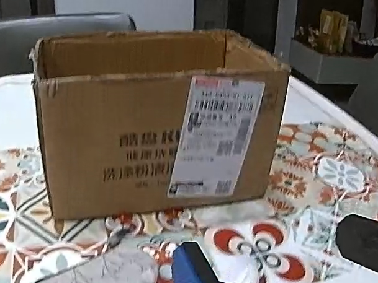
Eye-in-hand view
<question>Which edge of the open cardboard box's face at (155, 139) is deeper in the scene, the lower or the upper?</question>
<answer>The lower edge</answer>
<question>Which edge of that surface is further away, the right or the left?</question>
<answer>The right edge</answer>
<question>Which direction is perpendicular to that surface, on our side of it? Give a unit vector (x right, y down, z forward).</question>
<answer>(0.31, 0.50, -0.81)</answer>
